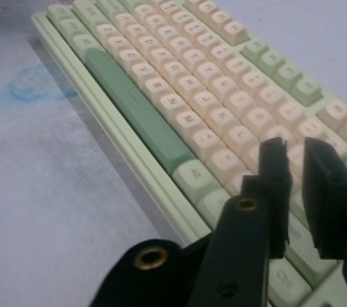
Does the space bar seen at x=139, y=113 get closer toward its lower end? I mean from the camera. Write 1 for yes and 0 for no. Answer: 1
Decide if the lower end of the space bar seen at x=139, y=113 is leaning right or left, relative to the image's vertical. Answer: right
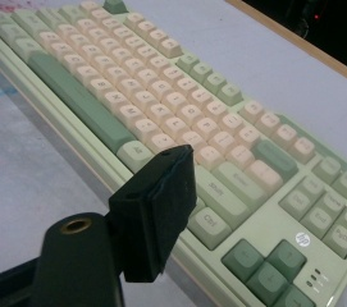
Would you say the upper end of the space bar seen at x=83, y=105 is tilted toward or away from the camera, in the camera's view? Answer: away from the camera
